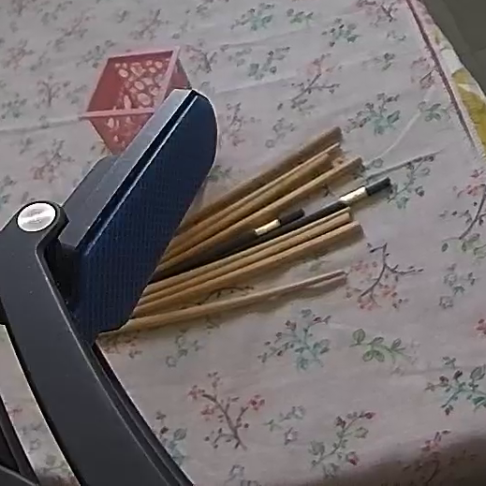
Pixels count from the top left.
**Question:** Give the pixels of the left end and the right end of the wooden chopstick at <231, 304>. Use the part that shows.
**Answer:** <115, 327> and <346, 273>

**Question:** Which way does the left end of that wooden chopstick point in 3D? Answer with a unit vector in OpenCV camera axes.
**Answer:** (-0.94, 0.29, 0.19)

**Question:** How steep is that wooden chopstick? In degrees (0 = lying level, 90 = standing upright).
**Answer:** 1°

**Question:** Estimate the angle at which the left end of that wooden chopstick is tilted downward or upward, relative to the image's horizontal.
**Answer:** down by 13°

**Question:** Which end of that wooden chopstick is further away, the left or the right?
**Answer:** left

